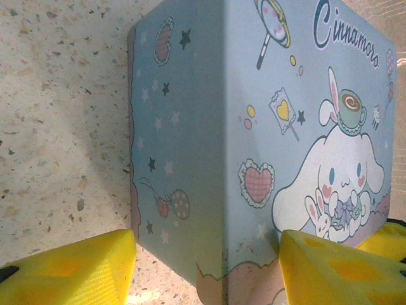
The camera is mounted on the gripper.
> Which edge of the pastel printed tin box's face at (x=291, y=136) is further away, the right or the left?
right
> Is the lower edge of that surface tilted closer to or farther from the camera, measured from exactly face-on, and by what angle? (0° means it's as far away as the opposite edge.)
farther by 2 degrees
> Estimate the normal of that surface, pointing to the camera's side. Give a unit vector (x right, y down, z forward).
[0.62, 0.06, -0.79]
